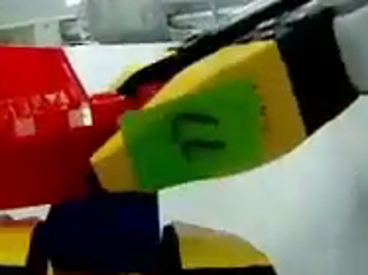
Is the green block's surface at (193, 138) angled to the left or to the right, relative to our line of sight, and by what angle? to the right by 4°
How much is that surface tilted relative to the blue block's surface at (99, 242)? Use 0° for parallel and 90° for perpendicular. 21°
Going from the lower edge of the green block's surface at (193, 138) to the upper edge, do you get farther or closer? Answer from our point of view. closer
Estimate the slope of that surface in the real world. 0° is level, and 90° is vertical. 86°
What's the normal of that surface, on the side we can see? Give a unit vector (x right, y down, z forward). (0.04, 0.26, -0.96)
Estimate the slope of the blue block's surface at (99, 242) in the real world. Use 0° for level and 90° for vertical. 66°
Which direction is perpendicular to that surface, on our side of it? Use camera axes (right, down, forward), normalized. (0.13, -0.09, -0.99)
